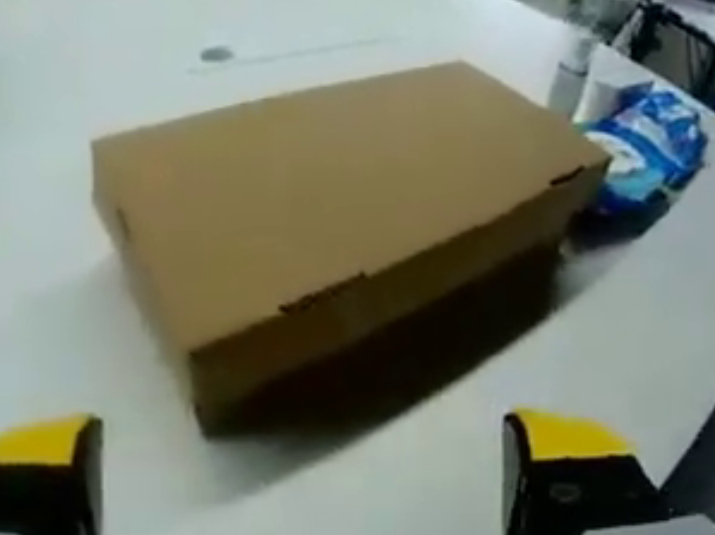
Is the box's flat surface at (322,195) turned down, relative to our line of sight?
No
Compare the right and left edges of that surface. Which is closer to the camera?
The left edge
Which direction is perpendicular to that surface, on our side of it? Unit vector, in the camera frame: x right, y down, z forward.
x=0.14, y=-0.67, z=-0.73
